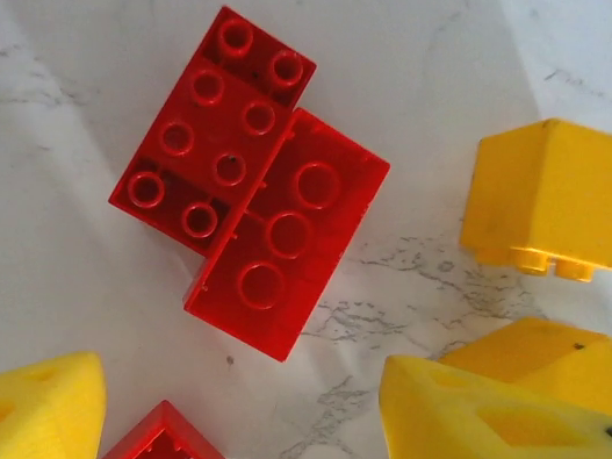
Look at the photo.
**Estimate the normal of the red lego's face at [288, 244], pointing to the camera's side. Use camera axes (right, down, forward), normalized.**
(0.24, -0.05, -0.97)

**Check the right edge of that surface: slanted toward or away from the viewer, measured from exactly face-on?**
Away

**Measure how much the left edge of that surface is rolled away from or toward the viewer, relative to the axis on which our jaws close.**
6 deg toward

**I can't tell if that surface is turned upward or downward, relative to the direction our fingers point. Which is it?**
Up

